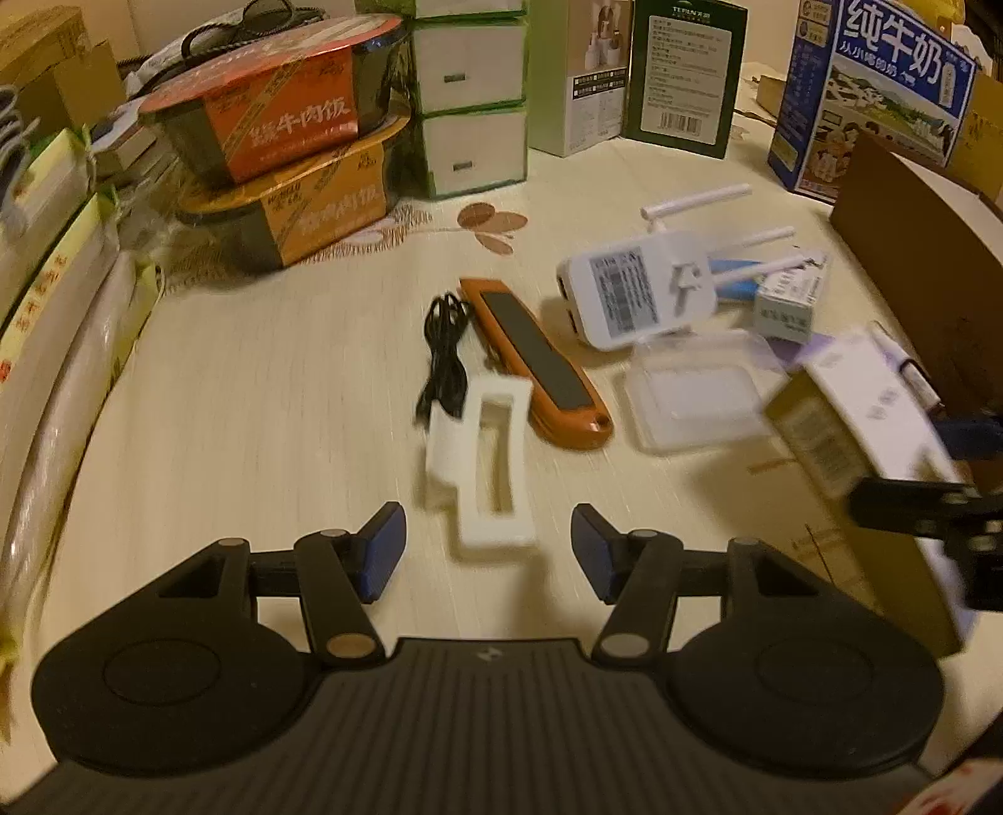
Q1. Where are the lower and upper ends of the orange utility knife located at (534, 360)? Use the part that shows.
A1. (597, 448) and (469, 272)

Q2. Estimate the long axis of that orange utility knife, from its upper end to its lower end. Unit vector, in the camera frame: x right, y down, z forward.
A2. (0.43, 0.71, -0.55)

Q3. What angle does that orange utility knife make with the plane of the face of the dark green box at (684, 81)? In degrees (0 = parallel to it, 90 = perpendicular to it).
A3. 49°

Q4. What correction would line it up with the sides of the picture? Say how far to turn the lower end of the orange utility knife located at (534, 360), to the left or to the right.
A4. turn it left by 36°

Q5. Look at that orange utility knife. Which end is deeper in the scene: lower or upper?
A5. upper

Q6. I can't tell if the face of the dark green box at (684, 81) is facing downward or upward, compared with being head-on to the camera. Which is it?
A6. down

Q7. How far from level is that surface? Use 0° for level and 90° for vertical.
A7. 90°

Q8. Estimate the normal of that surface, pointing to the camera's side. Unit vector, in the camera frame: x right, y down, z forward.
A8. (-0.27, 0.77, -0.57)

